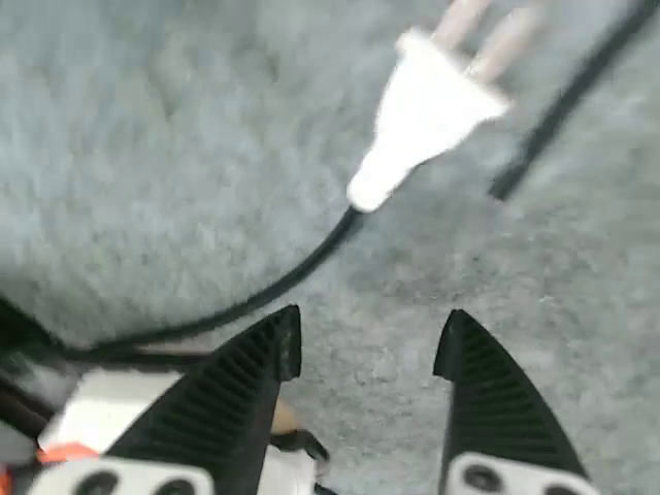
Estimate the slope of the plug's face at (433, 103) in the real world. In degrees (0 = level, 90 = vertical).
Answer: 0°
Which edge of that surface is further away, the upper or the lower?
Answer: The lower edge
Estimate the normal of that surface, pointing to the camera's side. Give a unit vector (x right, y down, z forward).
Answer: x=-0.06, y=0.58, z=-0.81
